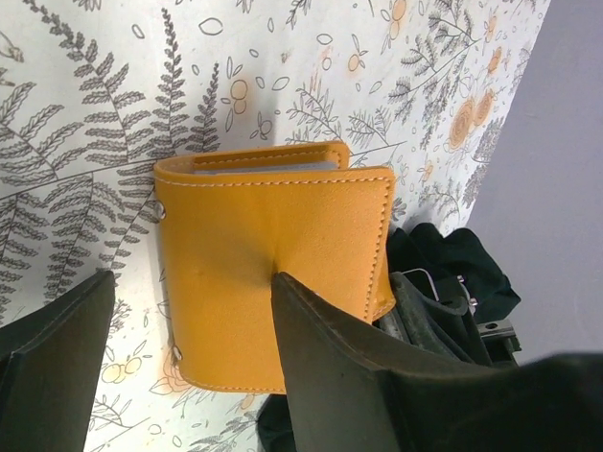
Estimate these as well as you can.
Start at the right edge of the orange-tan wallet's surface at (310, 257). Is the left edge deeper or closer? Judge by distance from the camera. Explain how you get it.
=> Normal (right, down, forward): [0.11, 0.45, -0.89]
Result: closer
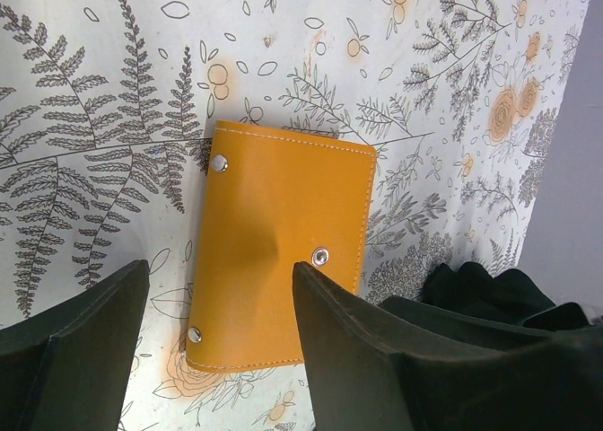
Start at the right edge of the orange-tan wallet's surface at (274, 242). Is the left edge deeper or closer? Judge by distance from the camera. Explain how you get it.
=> Normal (right, down, forward): [0.58, 0.23, -0.78]
Result: closer
